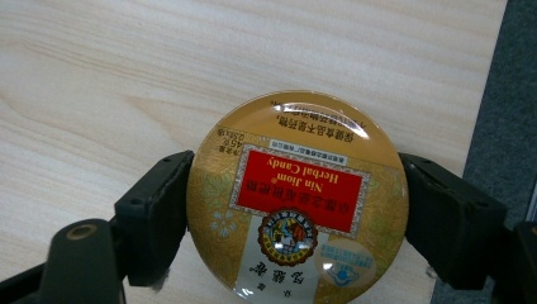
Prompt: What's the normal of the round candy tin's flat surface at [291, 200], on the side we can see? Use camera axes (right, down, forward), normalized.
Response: [-0.03, -0.05, -1.00]

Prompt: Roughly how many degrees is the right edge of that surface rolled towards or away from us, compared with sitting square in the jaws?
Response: towards by 2 degrees

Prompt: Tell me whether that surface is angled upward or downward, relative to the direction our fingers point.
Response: up

